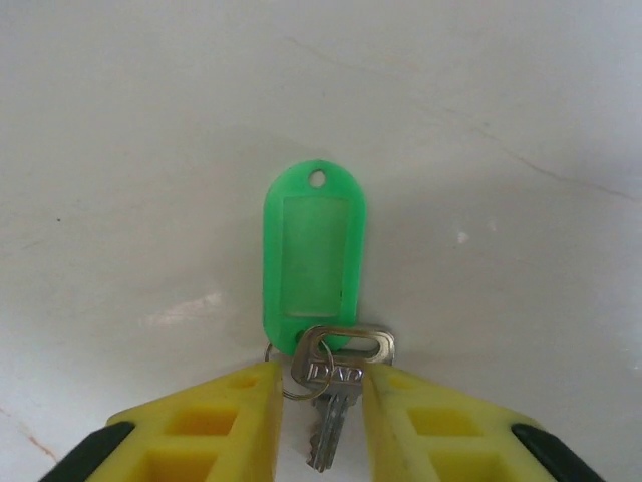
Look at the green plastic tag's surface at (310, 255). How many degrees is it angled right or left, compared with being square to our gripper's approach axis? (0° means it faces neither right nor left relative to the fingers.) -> 0 degrees
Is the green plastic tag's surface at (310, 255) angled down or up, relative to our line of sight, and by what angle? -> down by 23 degrees
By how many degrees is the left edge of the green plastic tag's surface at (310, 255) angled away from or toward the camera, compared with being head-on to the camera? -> away from the camera by 2 degrees
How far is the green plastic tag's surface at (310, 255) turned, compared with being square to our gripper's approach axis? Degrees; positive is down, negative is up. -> -5
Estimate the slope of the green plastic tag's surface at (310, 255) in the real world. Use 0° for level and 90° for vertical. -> 2 degrees
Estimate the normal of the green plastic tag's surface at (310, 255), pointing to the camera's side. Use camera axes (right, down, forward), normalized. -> x=-0.01, y=0.36, z=-0.93
